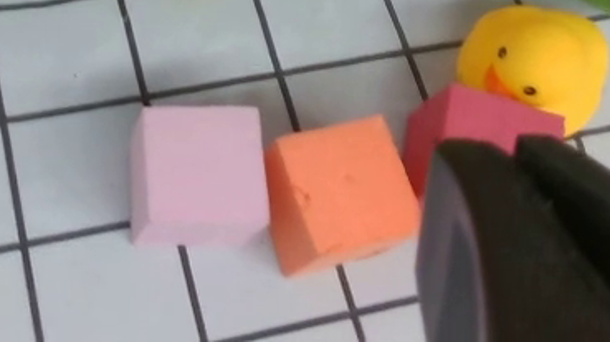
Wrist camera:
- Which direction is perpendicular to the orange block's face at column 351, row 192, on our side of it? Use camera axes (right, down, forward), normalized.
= (0.38, -0.27, -0.88)
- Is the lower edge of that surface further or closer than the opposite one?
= closer
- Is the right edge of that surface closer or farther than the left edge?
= farther
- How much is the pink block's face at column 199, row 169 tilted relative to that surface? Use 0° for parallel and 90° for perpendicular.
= 4°
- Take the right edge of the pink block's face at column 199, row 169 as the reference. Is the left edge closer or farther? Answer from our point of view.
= closer
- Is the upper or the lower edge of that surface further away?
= the upper edge
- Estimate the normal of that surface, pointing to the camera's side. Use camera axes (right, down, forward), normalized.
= (0.31, -0.27, -0.91)
